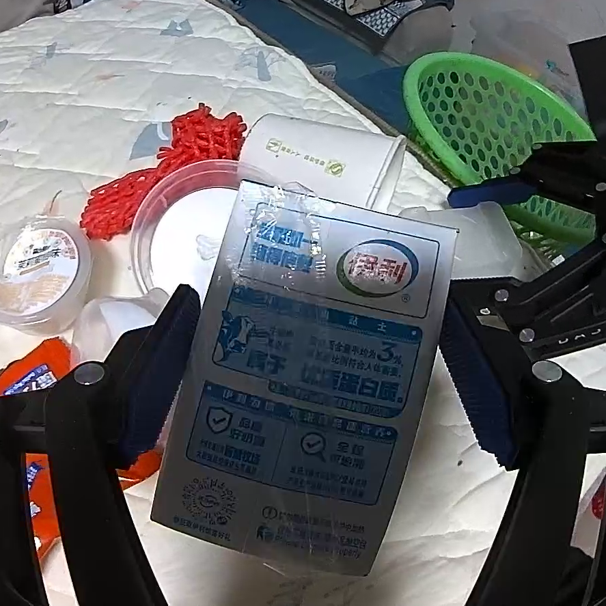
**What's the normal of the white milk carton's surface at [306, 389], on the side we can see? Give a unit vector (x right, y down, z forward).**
x=-0.05, y=-0.15, z=-0.99

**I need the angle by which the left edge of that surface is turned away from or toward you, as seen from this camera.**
2° away from me

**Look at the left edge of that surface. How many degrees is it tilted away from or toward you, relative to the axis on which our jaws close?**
2° away from me

